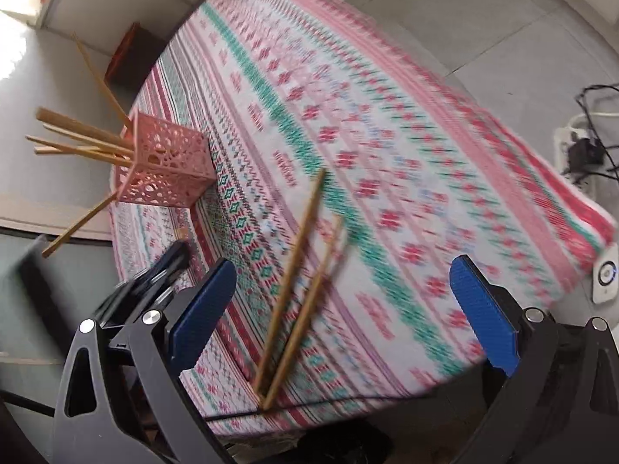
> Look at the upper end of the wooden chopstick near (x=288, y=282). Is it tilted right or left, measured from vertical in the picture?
right
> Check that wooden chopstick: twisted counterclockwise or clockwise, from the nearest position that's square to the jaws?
clockwise
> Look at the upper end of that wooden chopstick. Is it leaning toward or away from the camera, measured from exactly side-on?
toward the camera
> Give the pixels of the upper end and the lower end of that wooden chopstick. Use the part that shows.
(x=325, y=168) and (x=255, y=393)
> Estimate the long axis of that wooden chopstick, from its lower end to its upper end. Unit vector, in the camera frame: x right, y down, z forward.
[0.31, -0.93, -0.18]
